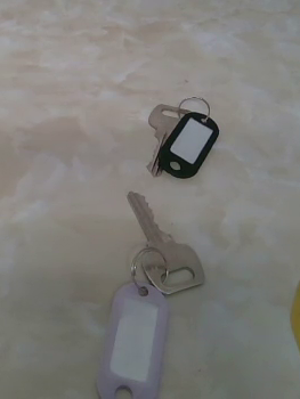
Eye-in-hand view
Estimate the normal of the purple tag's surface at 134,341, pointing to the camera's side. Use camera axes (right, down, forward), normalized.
(0.14, -0.59, -0.80)
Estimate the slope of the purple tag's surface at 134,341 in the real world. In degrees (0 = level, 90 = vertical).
0 degrees.
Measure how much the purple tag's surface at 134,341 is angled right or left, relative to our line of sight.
Right by 7 degrees.
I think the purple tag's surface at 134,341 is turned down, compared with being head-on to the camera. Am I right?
Nope.
